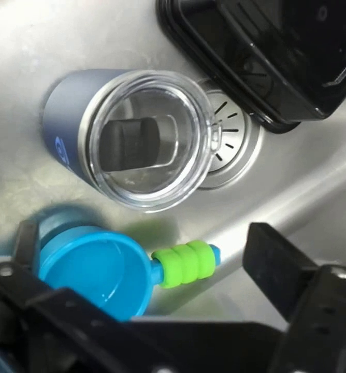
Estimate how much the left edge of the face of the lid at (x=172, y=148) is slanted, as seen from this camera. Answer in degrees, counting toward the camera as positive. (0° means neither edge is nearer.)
30
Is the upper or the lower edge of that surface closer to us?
the upper edge
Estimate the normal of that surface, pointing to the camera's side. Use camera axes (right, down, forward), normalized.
x=0.50, y=0.26, z=-0.83
